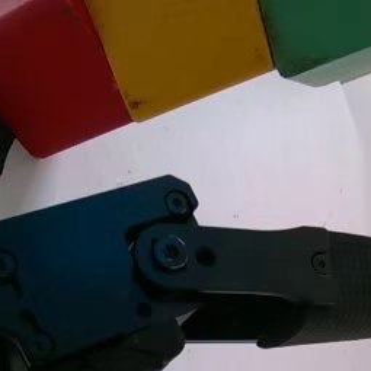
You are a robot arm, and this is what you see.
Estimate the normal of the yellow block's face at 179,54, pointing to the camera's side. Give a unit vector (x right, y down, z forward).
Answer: (-0.13, 0.63, -0.77)
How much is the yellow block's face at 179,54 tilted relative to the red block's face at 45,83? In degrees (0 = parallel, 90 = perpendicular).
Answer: 2 deg
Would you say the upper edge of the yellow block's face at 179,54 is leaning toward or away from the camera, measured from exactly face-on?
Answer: toward
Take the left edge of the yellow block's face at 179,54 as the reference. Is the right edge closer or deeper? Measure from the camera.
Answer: closer
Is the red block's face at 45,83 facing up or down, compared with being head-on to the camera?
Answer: down
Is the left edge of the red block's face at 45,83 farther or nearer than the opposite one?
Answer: farther
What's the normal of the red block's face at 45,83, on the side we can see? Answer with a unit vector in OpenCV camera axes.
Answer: (-0.13, 0.66, -0.74)
